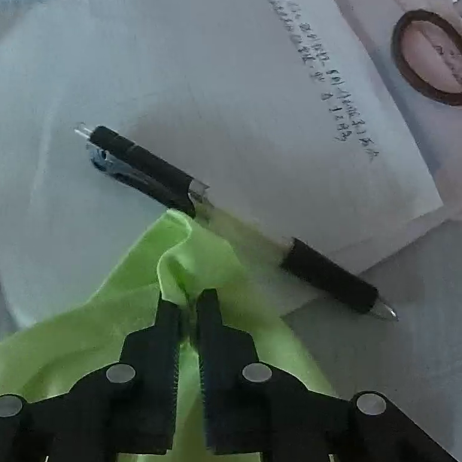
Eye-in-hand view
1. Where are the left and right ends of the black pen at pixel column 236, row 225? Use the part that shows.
column 73, row 132 and column 396, row 318
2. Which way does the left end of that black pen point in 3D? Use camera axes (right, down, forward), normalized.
x=-0.87, y=-0.50, z=-0.01
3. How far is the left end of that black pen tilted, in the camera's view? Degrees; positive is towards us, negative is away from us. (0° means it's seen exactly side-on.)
1
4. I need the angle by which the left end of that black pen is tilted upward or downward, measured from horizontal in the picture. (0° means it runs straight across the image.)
30° up
